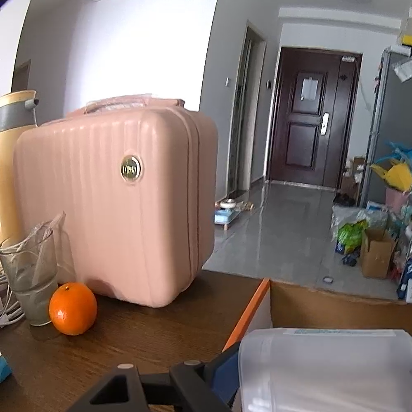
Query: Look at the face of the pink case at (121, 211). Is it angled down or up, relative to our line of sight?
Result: down
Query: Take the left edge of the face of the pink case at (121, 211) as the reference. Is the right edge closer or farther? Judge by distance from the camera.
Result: closer
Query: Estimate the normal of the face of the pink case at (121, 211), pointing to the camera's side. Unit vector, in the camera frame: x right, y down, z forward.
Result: x=-0.36, y=0.29, z=-0.89
